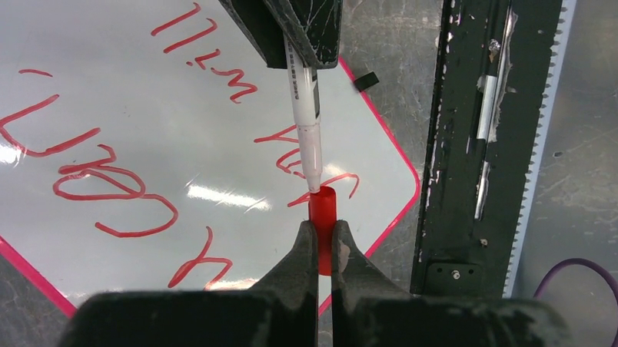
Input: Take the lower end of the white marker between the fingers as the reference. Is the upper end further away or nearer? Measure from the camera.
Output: nearer
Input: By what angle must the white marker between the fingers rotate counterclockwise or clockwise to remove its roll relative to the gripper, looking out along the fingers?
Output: turn it clockwise by 5 deg
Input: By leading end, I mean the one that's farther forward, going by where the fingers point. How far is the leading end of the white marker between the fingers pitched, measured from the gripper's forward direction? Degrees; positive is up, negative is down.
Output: 71
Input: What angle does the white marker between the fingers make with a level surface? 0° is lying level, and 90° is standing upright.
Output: 16 deg
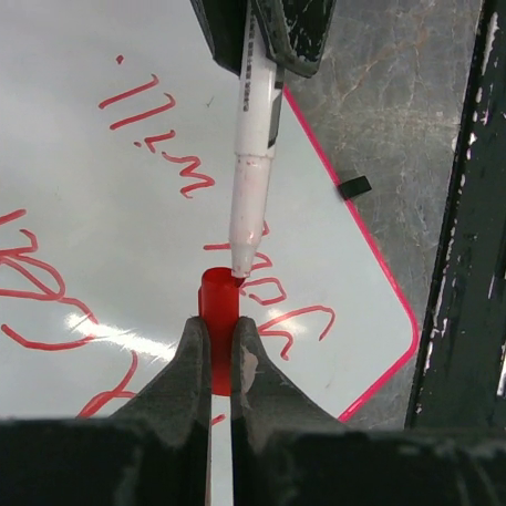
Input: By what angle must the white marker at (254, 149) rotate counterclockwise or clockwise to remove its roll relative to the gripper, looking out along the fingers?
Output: turn it counterclockwise by 6 deg
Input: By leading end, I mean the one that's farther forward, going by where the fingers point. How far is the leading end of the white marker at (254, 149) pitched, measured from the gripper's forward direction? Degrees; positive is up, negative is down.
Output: 53
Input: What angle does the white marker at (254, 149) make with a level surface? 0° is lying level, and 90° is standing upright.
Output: 6 deg
